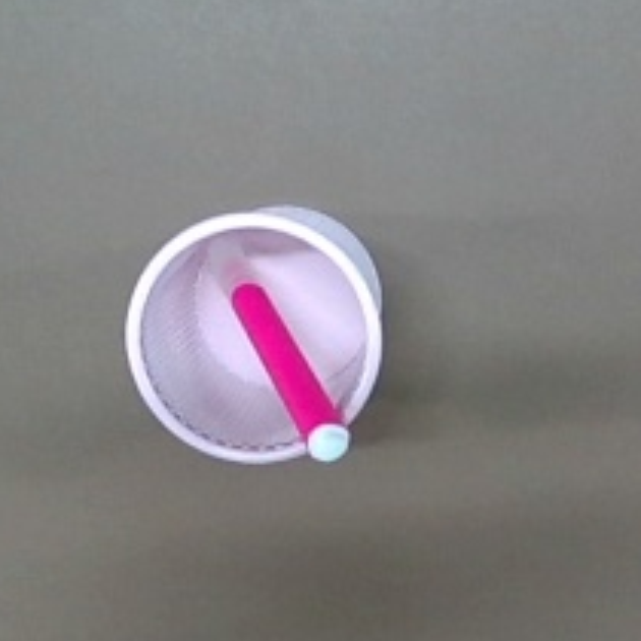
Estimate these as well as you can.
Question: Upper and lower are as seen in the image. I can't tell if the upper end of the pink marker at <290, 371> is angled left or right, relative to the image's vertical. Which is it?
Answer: Left.

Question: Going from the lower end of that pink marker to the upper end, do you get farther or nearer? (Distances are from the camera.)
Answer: Farther.

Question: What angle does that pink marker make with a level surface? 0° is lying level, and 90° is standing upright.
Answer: 54°.

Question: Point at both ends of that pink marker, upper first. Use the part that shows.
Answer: <240, 284> and <340, 458>

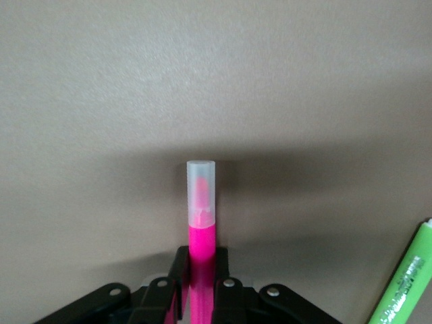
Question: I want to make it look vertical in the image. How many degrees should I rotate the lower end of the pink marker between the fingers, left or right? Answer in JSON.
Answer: {"turn": "left", "degrees": 1}

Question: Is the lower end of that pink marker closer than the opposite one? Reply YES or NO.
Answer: NO

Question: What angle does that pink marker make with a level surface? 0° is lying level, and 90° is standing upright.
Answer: 0°.

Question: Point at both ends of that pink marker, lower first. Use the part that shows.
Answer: <203, 323> and <200, 160>

